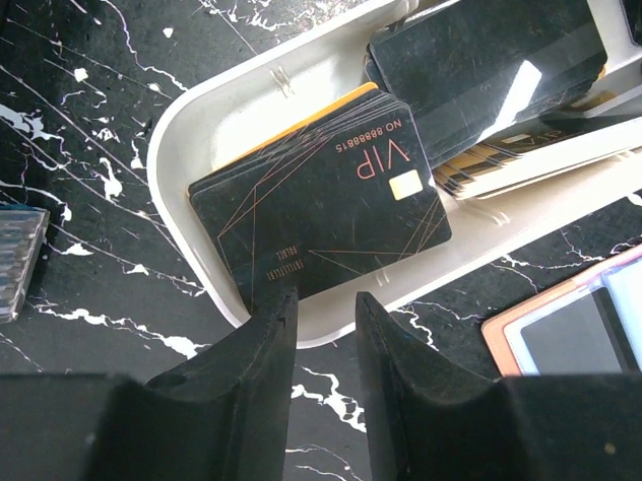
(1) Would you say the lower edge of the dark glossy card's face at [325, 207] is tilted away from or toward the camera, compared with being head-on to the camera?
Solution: Away
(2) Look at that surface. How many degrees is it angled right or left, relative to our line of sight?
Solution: 1° right
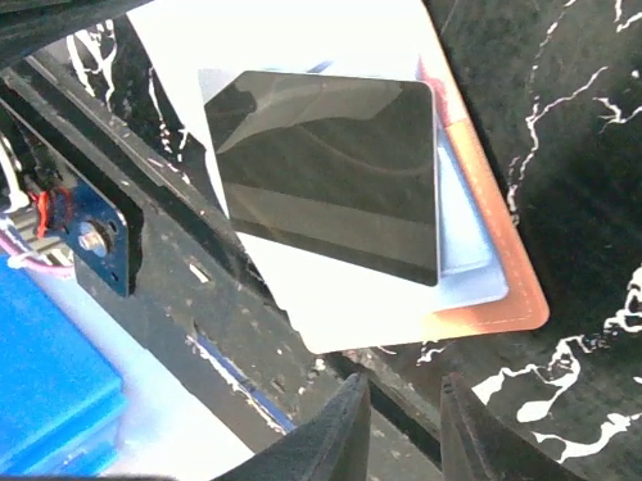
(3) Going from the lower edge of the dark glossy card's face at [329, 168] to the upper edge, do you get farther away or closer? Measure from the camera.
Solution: Closer
